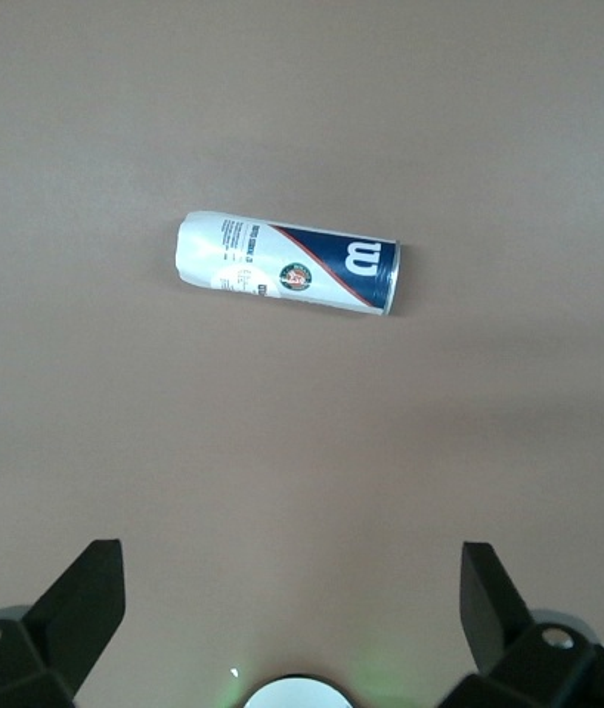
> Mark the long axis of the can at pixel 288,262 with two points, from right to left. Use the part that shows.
396,284 and 177,240
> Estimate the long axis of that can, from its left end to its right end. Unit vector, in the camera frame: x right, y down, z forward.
(0.98, 0.20, -0.06)
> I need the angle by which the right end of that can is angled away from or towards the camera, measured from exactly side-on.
towards by 7 degrees
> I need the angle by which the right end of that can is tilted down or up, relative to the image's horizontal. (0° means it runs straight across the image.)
down by 12 degrees
